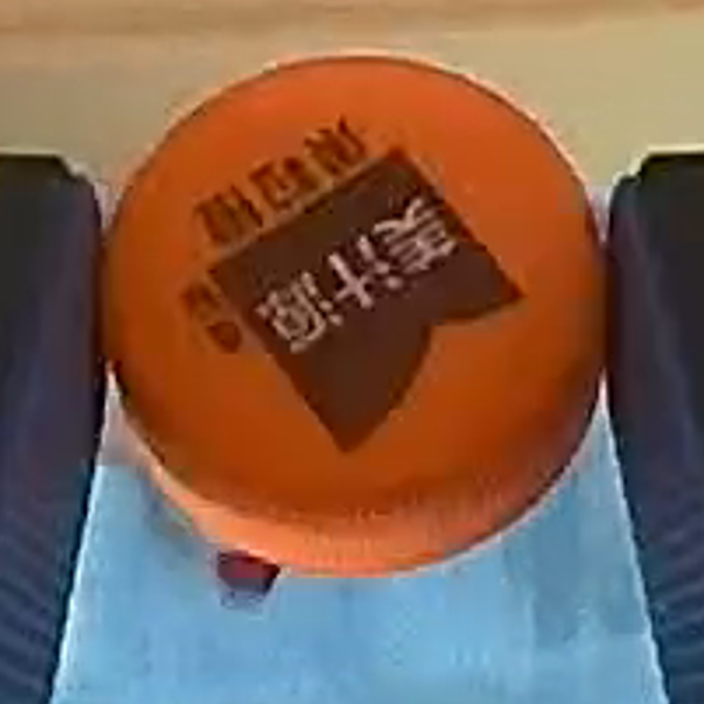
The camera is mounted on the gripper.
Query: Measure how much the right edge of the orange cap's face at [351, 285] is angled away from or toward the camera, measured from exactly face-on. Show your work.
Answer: Normal (right, down, forward): x=0.06, y=-0.27, z=-0.96
Result: away by 3°
